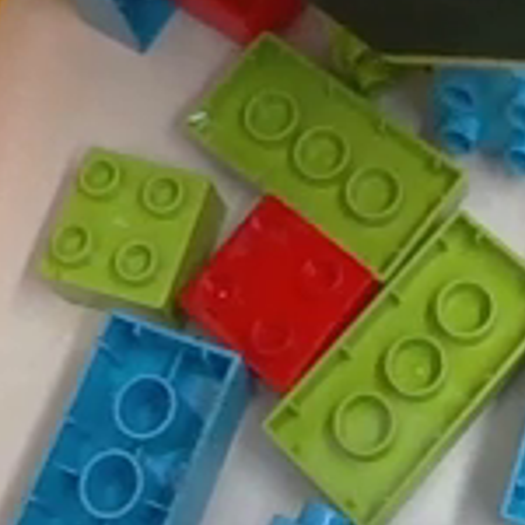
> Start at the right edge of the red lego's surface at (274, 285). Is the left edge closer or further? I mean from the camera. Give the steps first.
Normal (right, down, forward): [-0.20, -0.31, -0.93]
Result: Further.
